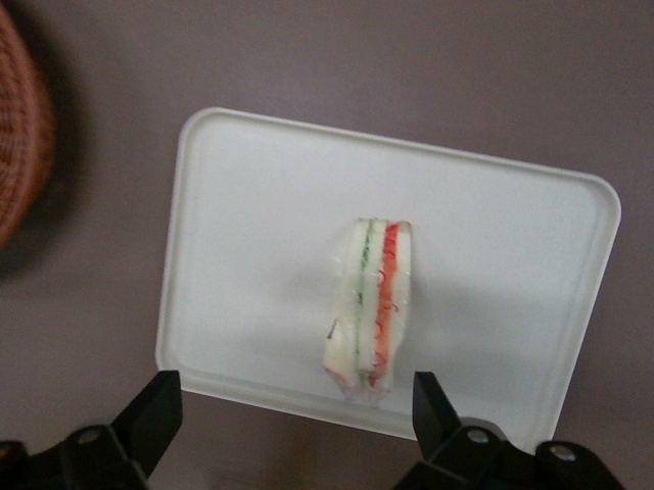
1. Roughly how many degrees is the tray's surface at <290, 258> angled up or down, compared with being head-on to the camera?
10° down
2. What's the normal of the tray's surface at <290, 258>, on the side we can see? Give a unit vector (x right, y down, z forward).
(-0.09, 0.14, -0.99)
